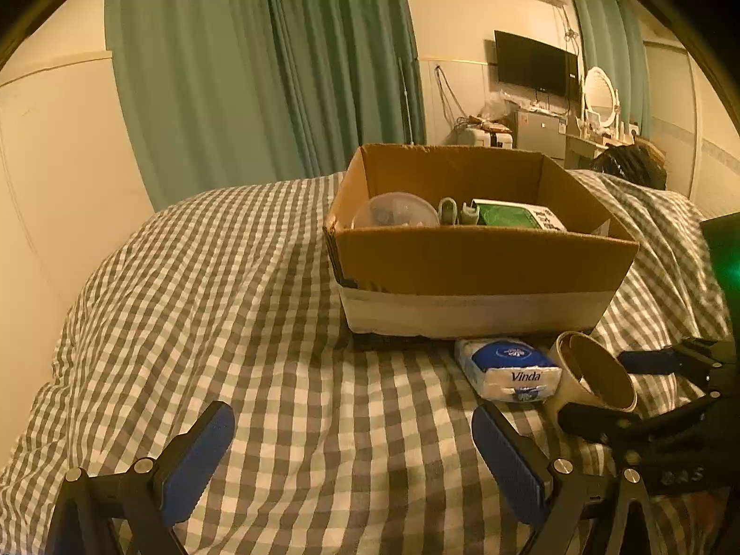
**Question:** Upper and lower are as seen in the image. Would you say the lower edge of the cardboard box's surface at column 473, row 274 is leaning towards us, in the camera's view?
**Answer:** no

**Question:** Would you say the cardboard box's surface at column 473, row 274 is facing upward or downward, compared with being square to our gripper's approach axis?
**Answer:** downward

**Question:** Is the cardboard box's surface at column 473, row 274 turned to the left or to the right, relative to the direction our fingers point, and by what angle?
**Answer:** 7 degrees to the left

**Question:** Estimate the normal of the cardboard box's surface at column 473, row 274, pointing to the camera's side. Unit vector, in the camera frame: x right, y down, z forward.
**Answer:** (-0.05, 0.59, -0.80)

